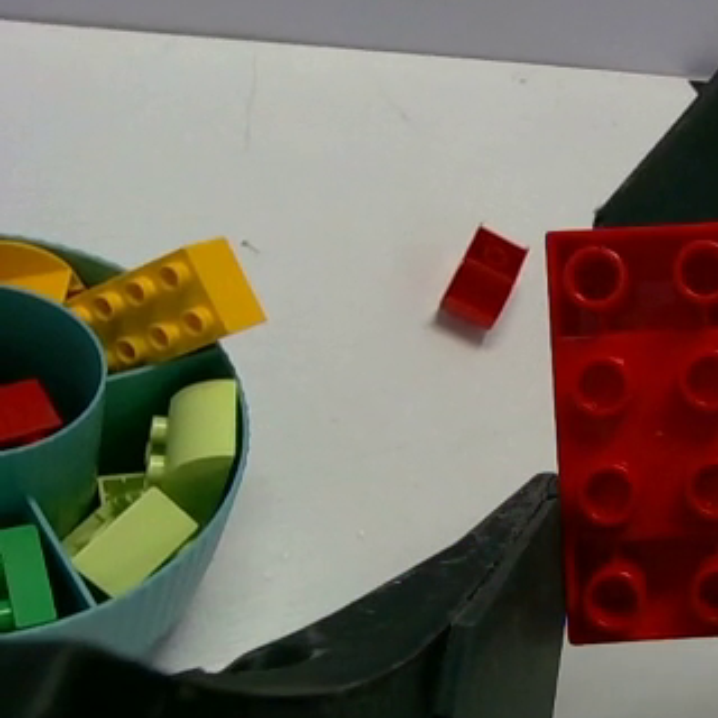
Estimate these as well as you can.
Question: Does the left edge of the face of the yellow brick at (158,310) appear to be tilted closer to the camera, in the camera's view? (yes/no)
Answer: no

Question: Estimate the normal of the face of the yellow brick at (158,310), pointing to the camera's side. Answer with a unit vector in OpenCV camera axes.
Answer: [-0.50, 0.11, -0.86]

